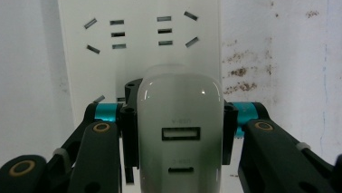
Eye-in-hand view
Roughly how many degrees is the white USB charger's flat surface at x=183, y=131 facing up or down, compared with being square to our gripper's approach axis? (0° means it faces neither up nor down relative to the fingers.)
Up by 10°
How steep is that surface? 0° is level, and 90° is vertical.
1°
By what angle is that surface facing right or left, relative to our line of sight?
Right by 7°
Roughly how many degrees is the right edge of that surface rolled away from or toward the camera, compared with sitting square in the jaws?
Toward by 2°
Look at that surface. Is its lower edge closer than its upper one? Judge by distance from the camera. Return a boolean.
False
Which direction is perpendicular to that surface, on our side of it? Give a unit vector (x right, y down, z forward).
x=0.07, y=0.21, z=-0.98
